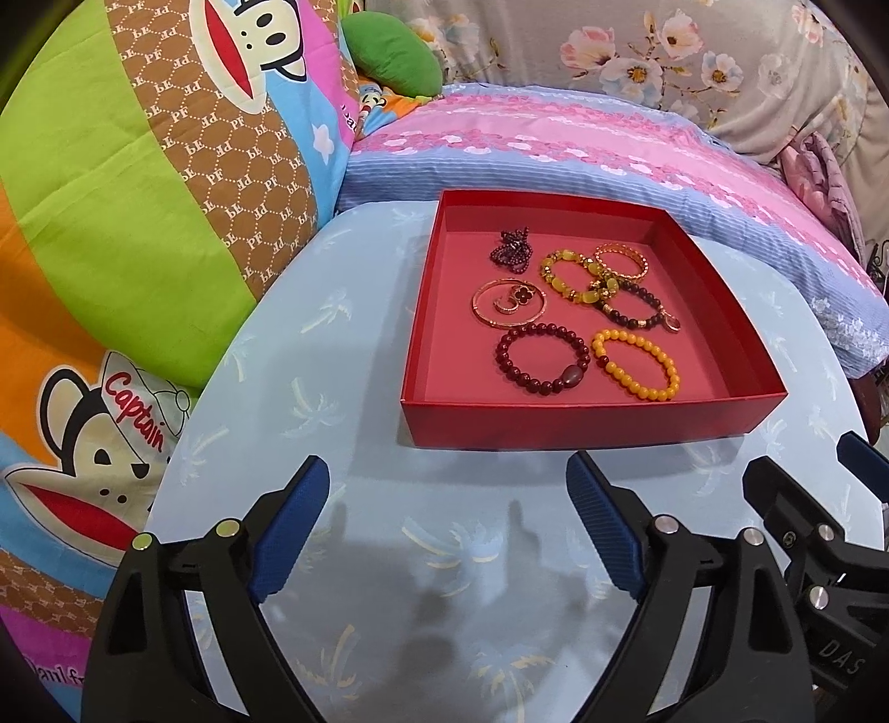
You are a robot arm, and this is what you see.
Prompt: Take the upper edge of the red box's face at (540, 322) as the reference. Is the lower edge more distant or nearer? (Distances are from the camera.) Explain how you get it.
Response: Normal (right, down, forward): [-0.06, -0.62, -0.78]
Result: Nearer.

